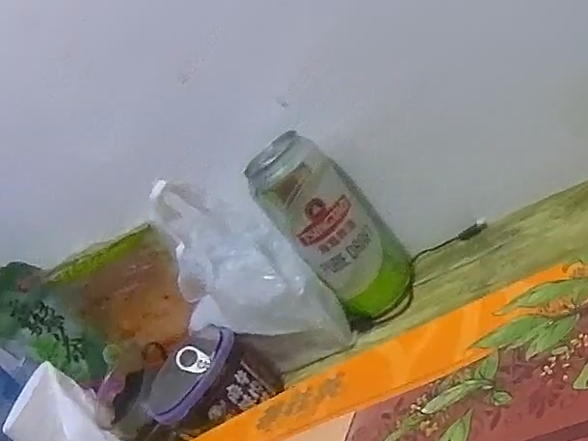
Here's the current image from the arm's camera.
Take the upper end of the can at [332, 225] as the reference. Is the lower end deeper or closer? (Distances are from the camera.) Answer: deeper
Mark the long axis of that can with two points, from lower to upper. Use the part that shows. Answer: [400, 303] and [266, 146]
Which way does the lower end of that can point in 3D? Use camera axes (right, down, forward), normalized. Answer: x=0.64, y=0.70, z=0.30
